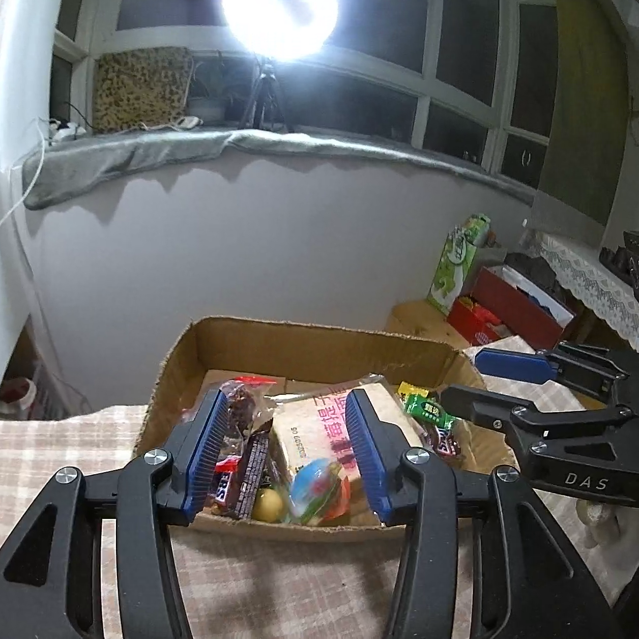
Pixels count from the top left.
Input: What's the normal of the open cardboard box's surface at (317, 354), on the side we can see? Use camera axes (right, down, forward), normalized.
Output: x=0.06, y=0.46, z=-0.89
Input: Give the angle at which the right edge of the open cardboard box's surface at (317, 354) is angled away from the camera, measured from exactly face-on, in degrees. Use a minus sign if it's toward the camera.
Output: 4
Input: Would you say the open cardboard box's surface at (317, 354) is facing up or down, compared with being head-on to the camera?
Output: down
